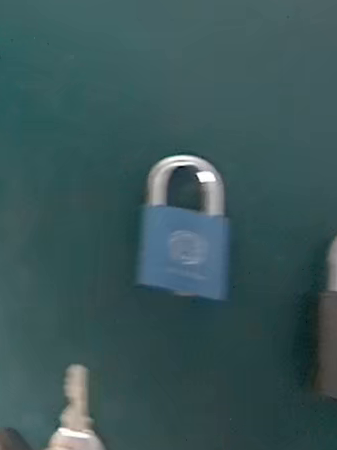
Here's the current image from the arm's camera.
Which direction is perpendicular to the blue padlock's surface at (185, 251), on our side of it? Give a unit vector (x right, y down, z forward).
(0.23, -0.19, -0.95)
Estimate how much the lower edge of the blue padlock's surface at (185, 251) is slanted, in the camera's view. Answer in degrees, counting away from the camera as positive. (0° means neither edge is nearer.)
-10
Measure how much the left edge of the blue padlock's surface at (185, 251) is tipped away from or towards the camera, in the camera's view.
15 deg towards
